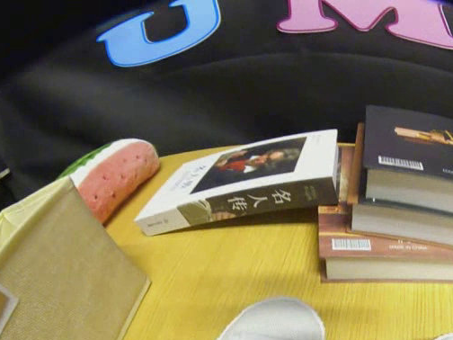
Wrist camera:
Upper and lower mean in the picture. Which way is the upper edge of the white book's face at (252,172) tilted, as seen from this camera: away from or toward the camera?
Away from the camera.
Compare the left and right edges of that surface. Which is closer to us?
The right edge.
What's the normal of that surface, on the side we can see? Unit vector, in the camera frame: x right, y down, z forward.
(-0.42, -0.84, -0.34)
